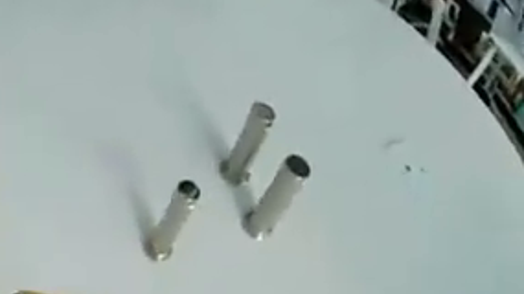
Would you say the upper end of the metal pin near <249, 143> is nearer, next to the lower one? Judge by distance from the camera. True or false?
true
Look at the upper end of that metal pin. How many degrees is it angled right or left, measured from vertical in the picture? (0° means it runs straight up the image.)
26° right
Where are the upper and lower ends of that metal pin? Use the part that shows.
<266, 104> and <229, 181>
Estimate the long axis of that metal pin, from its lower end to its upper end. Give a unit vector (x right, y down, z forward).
(0.41, -0.70, -0.58)
